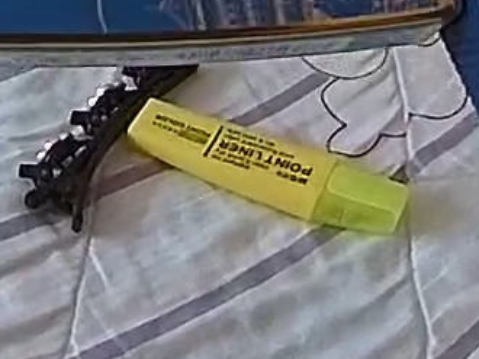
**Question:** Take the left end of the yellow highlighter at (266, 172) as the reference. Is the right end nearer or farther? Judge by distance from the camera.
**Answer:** nearer

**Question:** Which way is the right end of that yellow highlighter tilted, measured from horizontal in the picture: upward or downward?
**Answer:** down

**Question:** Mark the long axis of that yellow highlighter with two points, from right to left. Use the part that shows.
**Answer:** (404, 218) and (130, 117)

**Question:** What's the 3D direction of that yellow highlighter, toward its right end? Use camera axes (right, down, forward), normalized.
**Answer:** [0.90, 0.39, -0.20]

